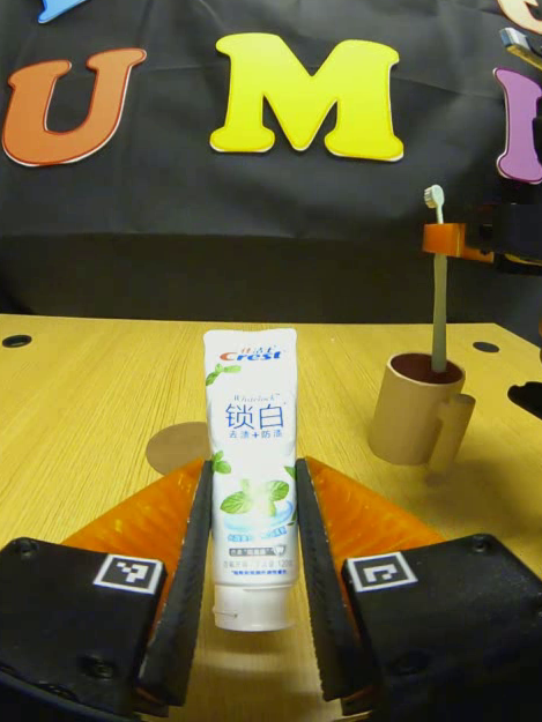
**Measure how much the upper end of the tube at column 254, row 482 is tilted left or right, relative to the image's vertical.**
0°

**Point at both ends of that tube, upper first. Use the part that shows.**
column 255, row 328 and column 254, row 631

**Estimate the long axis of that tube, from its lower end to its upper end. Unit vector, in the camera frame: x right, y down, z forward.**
[-0.01, -0.97, 0.22]

